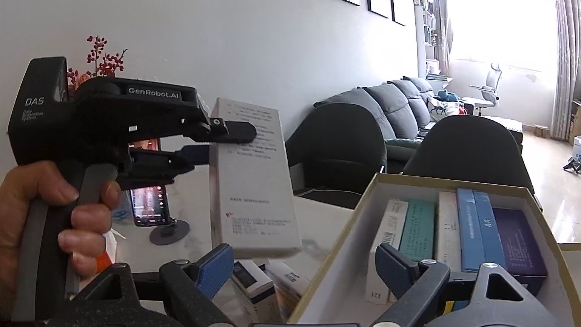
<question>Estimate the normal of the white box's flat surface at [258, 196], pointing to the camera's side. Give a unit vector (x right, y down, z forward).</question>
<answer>x=0.42, y=-0.54, z=-0.73</answer>
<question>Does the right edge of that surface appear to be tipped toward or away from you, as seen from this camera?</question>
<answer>away from me</answer>
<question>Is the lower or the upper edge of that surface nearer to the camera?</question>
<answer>the lower edge</answer>
